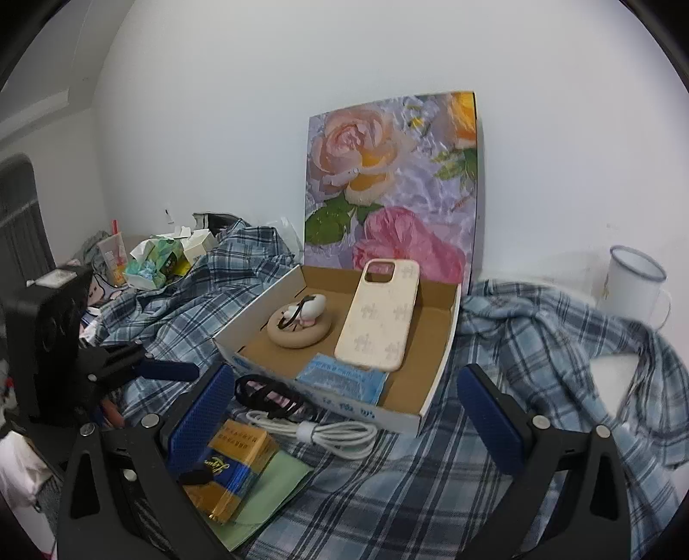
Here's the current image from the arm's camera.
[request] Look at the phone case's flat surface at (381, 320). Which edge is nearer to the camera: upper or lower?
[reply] lower
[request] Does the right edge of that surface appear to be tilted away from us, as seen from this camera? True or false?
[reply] false
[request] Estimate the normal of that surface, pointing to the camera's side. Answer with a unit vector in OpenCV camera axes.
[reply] x=-0.27, y=-0.64, z=-0.72
